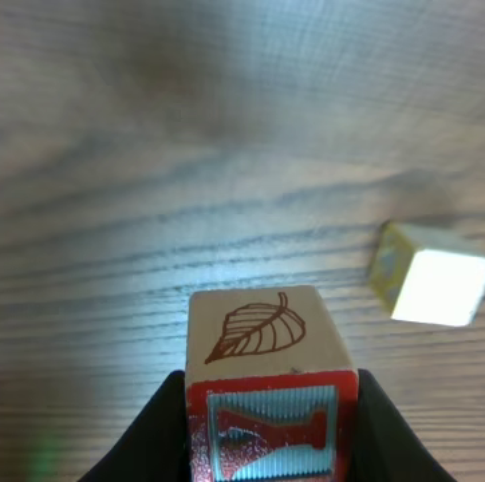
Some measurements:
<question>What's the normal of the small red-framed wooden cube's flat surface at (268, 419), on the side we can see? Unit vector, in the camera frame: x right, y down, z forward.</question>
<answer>x=0.05, y=0.27, z=-0.96</answer>
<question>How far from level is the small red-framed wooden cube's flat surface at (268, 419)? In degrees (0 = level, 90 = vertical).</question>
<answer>8 deg</answer>
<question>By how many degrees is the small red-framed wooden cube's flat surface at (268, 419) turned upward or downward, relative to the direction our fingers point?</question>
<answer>10 deg upward</answer>
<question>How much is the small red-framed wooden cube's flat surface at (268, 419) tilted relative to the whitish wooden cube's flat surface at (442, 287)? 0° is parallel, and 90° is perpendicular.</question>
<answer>6 deg</answer>
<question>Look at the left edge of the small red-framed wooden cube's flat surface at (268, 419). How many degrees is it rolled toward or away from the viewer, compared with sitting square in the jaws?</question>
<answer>5 deg toward the viewer</answer>
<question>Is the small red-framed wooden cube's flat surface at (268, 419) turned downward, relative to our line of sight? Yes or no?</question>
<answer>yes</answer>
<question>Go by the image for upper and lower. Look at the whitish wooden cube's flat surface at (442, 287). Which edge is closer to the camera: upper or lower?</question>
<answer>the upper edge</answer>
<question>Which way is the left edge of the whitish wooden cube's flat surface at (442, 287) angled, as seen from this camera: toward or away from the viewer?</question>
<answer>toward the viewer</answer>
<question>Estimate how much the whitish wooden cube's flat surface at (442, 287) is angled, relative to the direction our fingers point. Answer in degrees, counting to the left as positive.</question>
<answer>-7</answer>
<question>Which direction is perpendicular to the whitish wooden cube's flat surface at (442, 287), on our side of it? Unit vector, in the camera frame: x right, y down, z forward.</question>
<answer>x=0.07, y=0.37, z=-0.93</answer>
